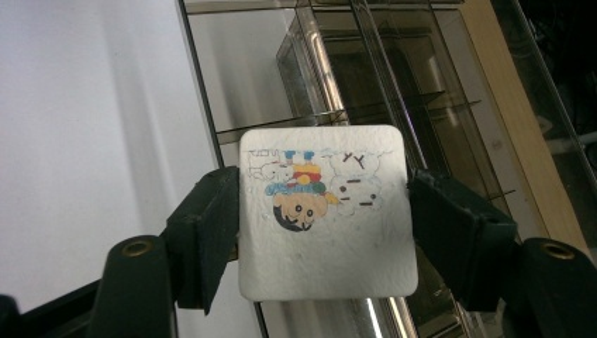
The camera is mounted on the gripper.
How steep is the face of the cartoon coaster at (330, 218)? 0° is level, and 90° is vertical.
21°
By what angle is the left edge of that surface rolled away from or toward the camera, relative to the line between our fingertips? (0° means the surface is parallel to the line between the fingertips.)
away by 2°
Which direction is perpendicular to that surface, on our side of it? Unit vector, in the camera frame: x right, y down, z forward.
[-0.02, -0.13, -0.99]
